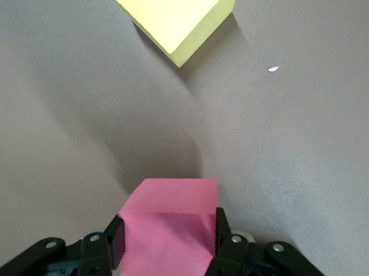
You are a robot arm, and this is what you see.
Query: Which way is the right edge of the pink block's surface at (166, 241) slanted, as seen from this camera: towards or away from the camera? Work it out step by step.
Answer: Normal (right, down, forward): (-0.14, 0.08, -0.99)
Result: Towards the camera.
